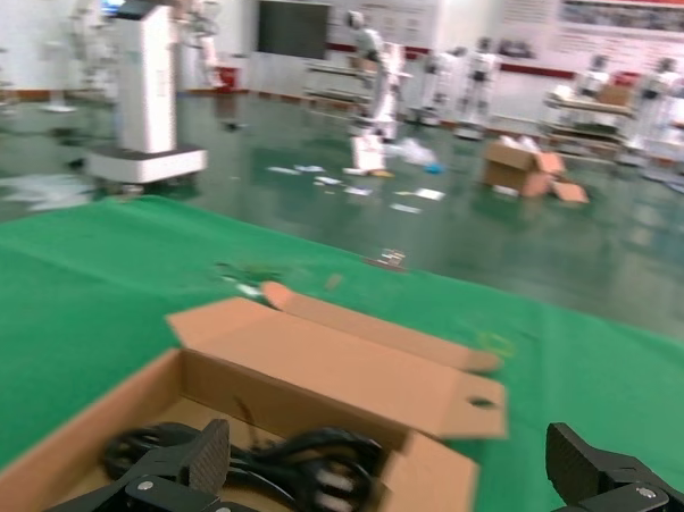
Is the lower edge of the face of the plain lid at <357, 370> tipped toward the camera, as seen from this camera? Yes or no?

Yes

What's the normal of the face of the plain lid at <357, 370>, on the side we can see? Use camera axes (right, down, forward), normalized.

(0.22, -0.97, -0.13)

